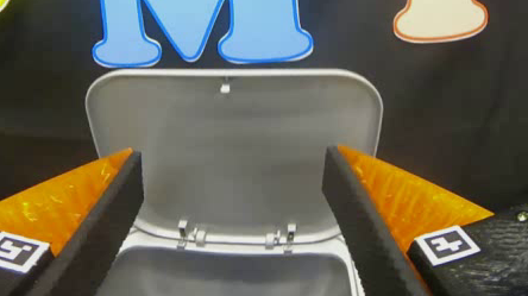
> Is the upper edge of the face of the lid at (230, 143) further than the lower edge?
no
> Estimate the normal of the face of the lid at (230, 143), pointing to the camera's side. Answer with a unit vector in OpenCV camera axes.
[-0.01, 0.61, -0.79]
